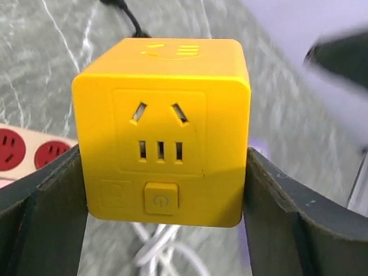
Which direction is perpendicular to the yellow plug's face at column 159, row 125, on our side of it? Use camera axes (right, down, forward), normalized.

x=-0.09, y=0.47, z=-0.88

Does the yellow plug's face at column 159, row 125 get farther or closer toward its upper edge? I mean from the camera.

Closer.

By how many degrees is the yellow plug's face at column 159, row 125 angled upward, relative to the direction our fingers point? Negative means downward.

27

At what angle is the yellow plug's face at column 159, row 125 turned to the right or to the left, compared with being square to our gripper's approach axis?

5° left.

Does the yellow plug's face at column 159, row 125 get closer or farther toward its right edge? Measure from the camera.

Closer.

